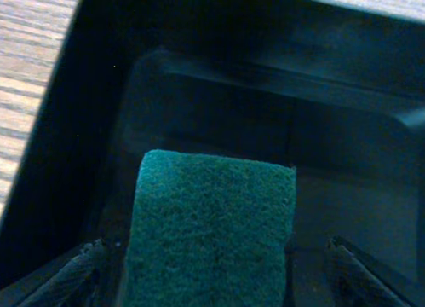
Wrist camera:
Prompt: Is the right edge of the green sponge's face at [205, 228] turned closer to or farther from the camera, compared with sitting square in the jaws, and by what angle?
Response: Farther from the camera by 3°

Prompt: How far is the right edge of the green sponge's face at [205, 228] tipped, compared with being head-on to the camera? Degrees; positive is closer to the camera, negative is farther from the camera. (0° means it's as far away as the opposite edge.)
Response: 0

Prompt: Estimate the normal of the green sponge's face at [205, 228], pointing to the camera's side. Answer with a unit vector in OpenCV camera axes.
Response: x=0.03, y=-0.24, z=-0.97

